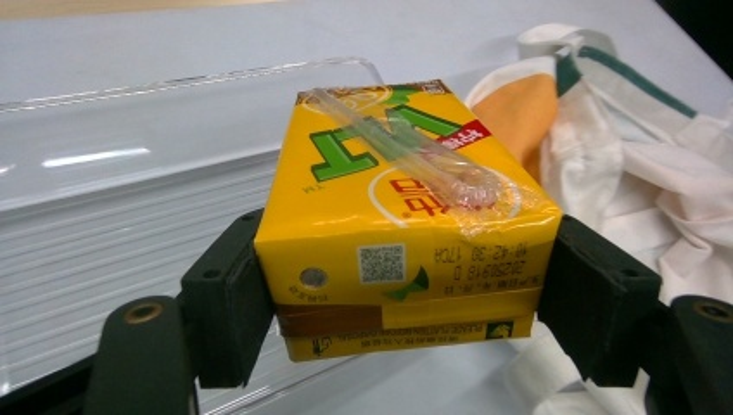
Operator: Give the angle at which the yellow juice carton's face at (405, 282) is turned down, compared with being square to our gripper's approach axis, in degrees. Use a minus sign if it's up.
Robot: 10
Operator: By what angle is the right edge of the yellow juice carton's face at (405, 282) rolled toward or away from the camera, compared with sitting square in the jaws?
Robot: Away by 2°.
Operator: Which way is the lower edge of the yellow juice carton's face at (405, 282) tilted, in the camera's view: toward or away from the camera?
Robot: Away.
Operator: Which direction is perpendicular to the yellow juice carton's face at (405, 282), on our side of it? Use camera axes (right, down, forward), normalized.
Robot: (0.04, 0.45, -0.89)
